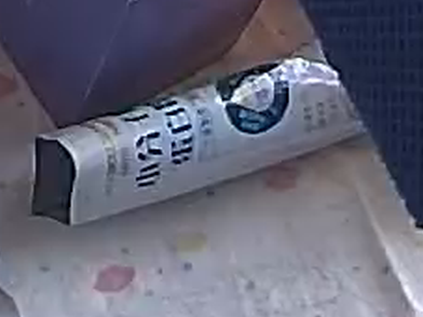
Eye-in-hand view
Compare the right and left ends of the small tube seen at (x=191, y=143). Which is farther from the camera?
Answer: The right end.
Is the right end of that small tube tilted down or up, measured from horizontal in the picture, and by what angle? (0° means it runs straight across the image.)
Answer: 18° up.
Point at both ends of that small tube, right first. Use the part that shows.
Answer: (x=350, y=84) and (x=29, y=191)
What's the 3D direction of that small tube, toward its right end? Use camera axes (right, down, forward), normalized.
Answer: x=0.82, y=-0.26, z=0.52
